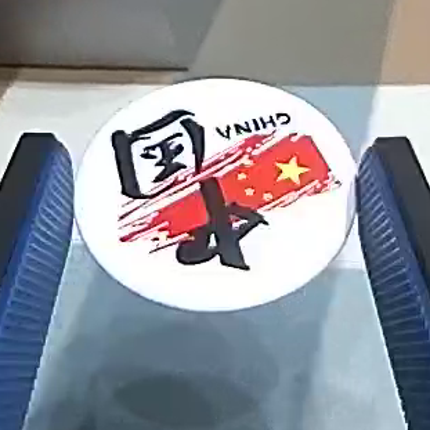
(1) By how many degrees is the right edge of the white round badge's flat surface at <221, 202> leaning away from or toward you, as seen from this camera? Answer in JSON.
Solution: {"direction": "toward", "degrees": 5}
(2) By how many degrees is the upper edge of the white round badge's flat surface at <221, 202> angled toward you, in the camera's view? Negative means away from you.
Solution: -25
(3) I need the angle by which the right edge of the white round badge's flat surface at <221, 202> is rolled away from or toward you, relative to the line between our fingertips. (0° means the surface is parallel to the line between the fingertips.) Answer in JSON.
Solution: {"direction": "toward", "degrees": 5}
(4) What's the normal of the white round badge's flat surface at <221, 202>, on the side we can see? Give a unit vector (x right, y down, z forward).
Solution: x=-0.08, y=-0.41, z=-0.91
